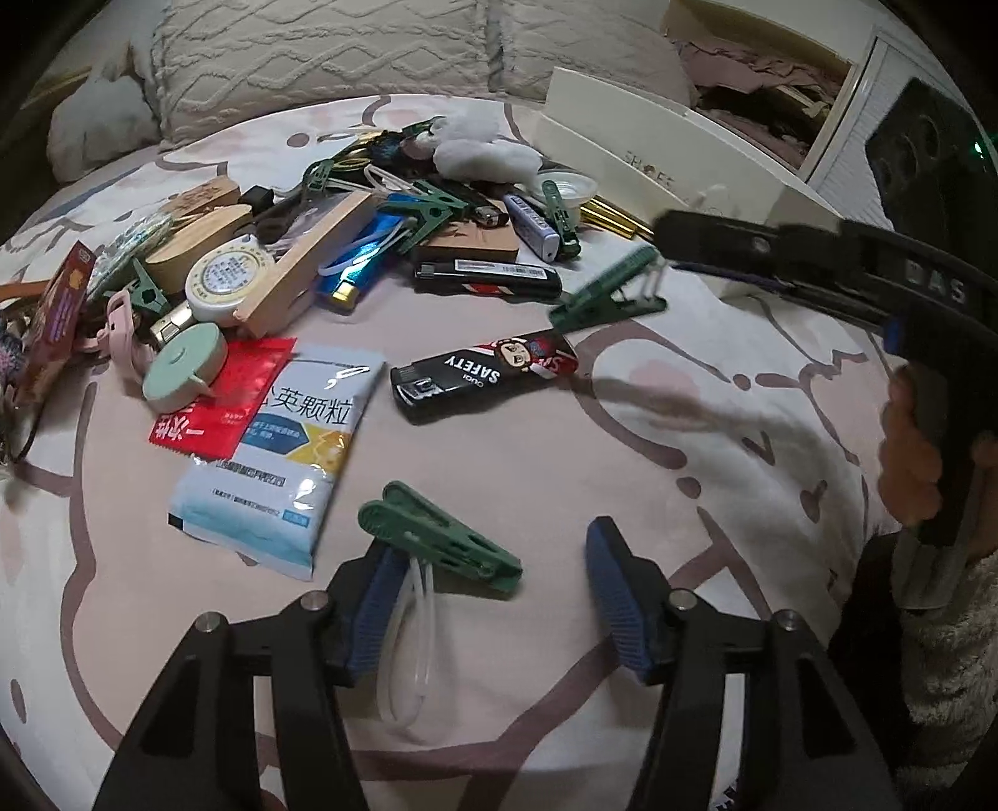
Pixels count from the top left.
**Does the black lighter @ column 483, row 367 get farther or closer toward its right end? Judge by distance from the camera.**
farther

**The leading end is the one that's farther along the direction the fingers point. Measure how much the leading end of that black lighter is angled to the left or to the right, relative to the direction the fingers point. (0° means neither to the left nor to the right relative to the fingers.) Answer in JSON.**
{"direction": "right", "degrees": 69}

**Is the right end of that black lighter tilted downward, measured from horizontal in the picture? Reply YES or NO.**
NO

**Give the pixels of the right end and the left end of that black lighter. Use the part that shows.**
column 574, row 346 and column 391, row 392

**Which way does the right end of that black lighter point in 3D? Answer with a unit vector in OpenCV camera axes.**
(0.91, -0.26, 0.33)

